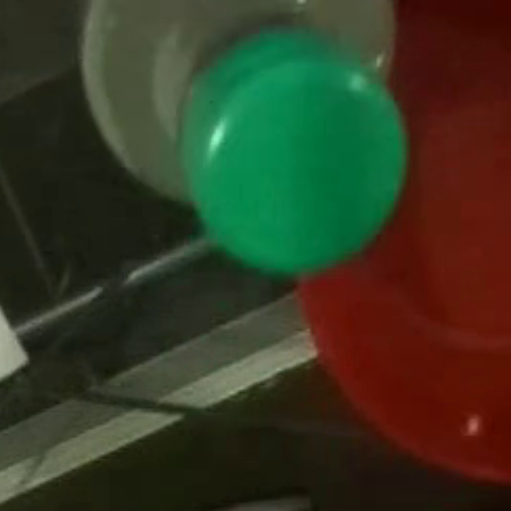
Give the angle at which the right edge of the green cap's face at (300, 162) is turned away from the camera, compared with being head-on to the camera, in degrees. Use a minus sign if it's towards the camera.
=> 7
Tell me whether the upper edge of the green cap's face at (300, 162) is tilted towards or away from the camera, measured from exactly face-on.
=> Towards the camera
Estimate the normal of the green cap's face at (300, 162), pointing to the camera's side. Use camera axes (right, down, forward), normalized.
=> (0.09, 0.29, -0.95)
